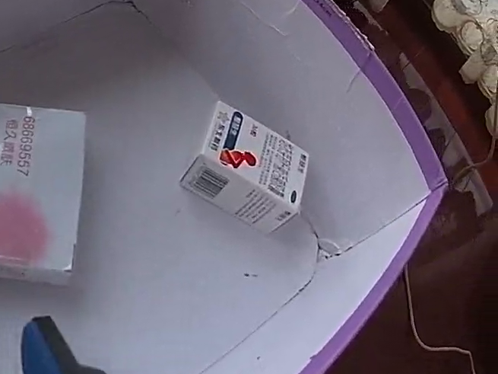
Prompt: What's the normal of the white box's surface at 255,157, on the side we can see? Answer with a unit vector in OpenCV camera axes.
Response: [0.42, -0.38, -0.82]

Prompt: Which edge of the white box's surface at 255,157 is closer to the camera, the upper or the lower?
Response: Lower.

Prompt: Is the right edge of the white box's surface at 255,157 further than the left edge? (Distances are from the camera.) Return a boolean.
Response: True

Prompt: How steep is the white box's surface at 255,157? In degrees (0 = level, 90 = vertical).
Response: 2°.

